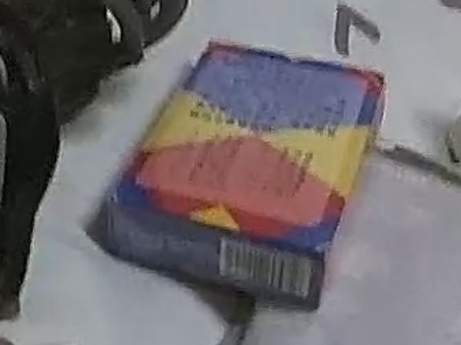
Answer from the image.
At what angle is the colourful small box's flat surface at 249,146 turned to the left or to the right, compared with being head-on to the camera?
5° right
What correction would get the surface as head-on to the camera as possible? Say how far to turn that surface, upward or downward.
turn it 55° down
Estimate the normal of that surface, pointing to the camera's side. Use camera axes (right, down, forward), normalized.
x=0.04, y=-0.80, z=-0.60
